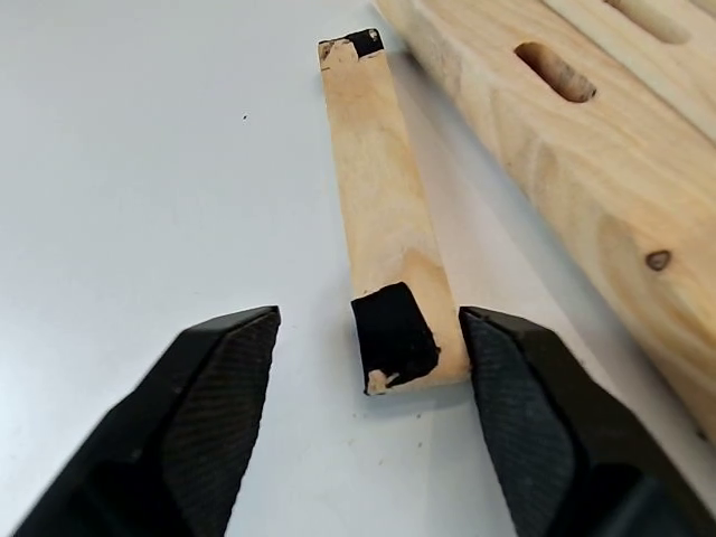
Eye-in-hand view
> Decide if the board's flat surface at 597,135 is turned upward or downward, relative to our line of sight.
up
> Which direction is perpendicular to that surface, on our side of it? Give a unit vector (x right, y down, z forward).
(-0.18, -0.49, -0.85)
